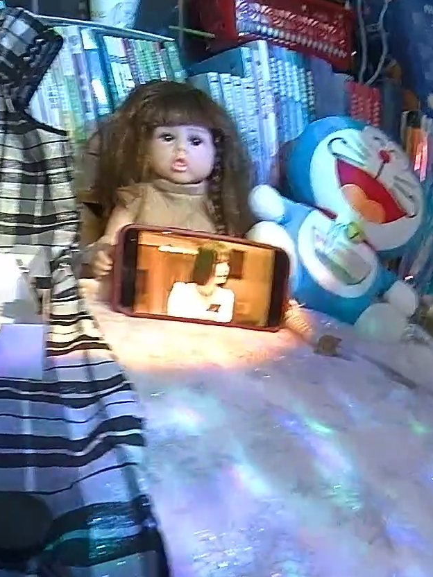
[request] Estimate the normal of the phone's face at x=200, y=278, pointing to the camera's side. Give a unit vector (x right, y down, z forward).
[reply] x=0.35, y=0.10, z=-0.93
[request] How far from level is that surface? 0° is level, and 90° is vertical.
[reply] 79°
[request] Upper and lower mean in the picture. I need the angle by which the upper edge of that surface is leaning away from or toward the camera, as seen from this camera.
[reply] 5° toward the camera
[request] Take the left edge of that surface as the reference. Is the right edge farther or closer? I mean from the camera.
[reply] Farther
